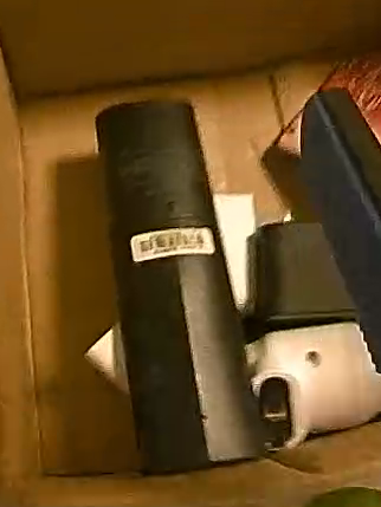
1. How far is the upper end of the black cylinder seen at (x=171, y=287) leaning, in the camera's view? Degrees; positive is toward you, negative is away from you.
-21
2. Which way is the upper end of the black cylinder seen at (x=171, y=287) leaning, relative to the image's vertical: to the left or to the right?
to the left
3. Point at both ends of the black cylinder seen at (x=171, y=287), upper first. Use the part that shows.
(x=142, y=100) and (x=200, y=471)
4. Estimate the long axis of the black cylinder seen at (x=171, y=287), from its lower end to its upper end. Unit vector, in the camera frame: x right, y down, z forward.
[-0.16, -0.91, 0.38]
